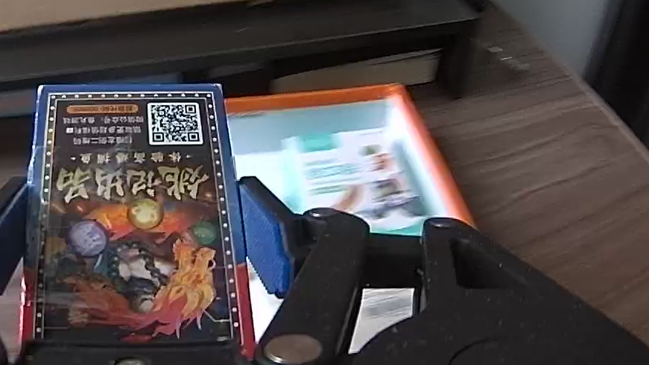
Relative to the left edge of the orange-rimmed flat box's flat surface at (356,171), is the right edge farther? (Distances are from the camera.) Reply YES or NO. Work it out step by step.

Normal (right, down, forward): (0.12, -0.69, -0.71)
Result: YES

